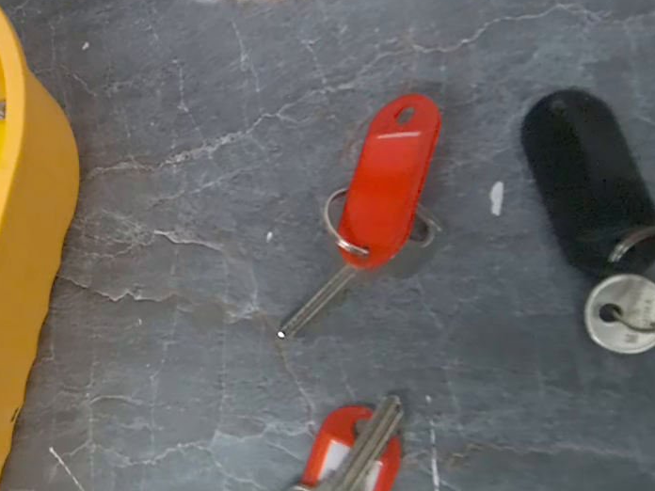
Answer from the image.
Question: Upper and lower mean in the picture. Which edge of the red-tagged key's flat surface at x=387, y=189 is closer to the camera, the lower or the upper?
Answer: The lower edge.

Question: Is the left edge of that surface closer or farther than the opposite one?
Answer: Farther.

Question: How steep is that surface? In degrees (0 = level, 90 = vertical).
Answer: 34 deg.

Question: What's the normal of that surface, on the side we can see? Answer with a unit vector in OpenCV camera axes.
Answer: (-0.55, -0.38, -0.74)

